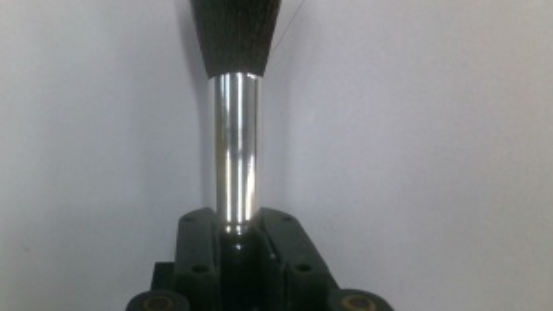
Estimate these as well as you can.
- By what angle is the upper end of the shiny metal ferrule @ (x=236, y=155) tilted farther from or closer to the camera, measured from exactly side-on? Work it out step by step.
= Ends: upper (x=237, y=73); lower (x=236, y=233)
Axis, lower to upper (right, down, forward): (0.01, -1.00, 0.00)
Result: 0°
